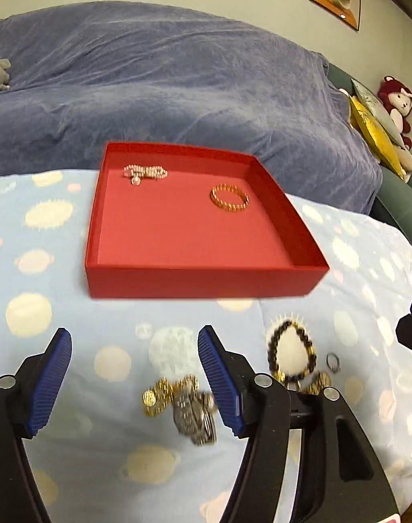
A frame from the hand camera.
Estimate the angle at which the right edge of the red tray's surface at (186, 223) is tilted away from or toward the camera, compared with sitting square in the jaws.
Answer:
away by 2 degrees
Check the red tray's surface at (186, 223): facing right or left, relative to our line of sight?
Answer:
right
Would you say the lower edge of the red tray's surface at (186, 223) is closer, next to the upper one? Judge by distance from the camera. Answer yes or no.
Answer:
yes
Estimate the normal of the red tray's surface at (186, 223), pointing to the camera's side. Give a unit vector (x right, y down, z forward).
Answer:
[0.26, -0.63, -0.73]
